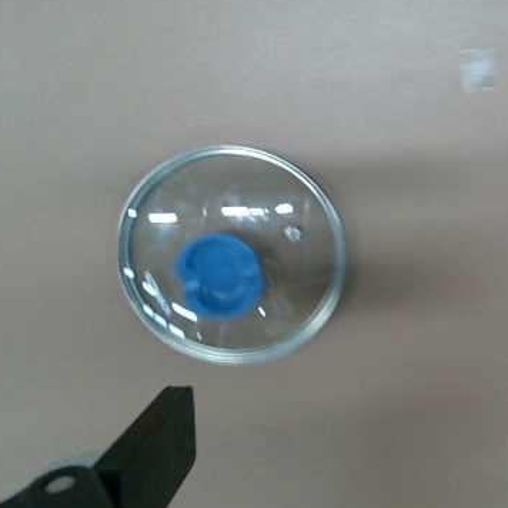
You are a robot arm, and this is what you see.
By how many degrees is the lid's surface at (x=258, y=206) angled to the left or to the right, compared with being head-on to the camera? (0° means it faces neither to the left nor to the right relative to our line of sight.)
left by 10 degrees
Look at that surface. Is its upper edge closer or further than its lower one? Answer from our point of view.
closer
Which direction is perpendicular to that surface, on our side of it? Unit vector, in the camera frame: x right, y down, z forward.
x=-0.18, y=0.27, z=-0.95
